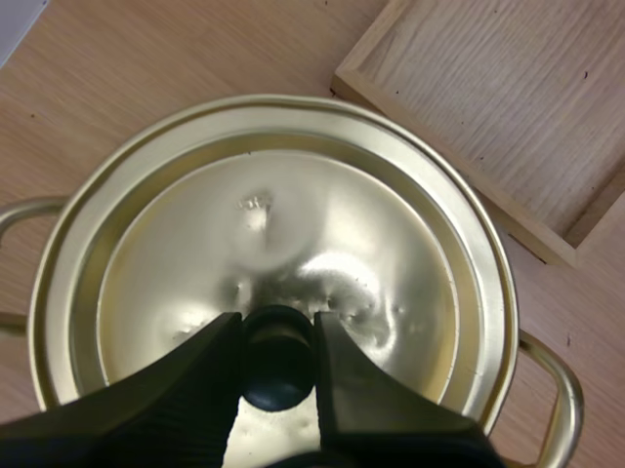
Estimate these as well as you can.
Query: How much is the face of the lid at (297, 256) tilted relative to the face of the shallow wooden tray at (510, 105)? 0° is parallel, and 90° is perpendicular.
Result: 1 deg.
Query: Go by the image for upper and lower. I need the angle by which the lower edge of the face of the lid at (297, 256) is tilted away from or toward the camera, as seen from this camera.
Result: 8 deg away.
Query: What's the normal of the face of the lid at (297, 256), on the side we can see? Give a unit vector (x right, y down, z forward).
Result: (0.03, 0.07, -1.00)
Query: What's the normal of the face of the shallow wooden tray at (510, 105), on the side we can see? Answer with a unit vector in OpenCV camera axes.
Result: (0.01, 0.08, -1.00)
